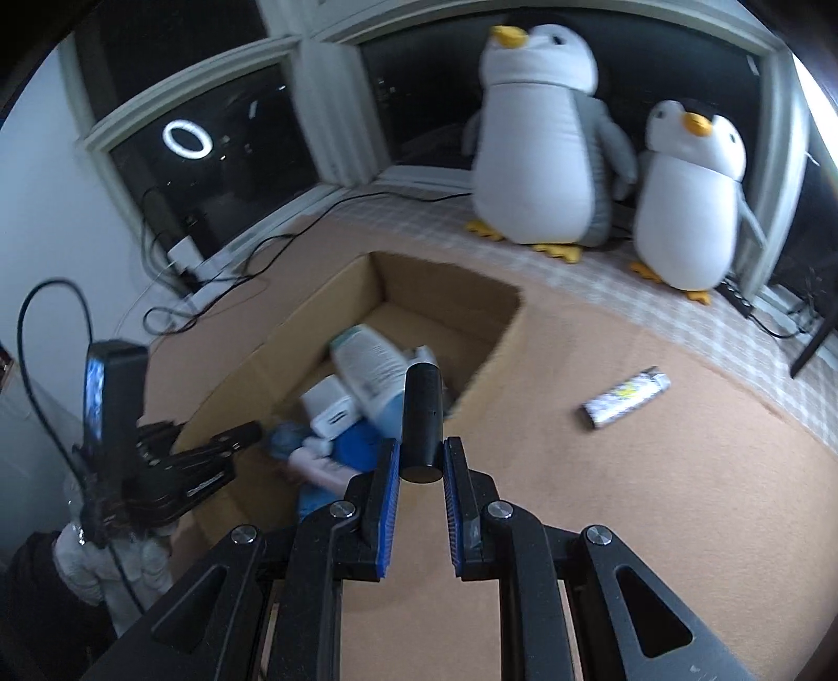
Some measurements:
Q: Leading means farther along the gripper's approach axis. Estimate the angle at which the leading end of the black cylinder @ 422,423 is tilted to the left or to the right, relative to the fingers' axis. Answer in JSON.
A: {"direction": "right", "degrees": 4}
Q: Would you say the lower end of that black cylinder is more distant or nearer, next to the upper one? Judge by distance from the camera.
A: nearer
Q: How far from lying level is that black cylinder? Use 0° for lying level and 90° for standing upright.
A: 10°
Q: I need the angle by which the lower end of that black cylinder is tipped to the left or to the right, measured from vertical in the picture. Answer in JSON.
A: {"direction": "left", "degrees": 4}
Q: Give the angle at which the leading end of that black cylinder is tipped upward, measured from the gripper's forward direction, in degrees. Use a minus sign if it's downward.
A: 27
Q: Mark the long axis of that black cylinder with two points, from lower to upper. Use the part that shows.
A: 418,482 and 426,363
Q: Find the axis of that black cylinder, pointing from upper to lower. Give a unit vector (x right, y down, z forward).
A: (-0.06, 0.62, -0.79)
